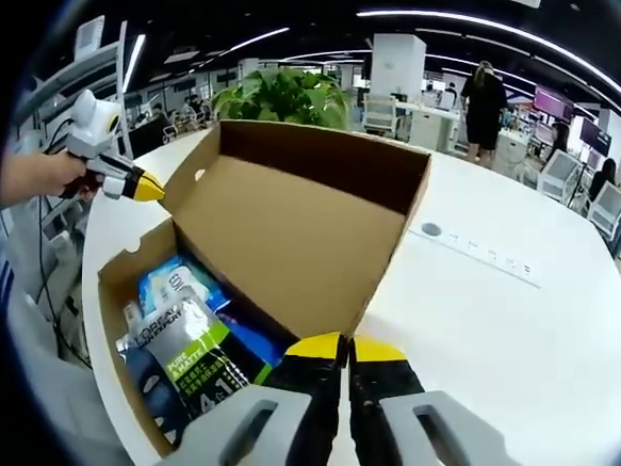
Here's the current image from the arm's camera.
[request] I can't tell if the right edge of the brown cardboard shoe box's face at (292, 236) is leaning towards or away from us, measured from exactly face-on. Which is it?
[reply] towards us
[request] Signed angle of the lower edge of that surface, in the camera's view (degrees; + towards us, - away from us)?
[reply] 28
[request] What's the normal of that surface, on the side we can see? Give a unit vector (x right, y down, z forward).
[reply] x=-0.34, y=-0.44, z=-0.83
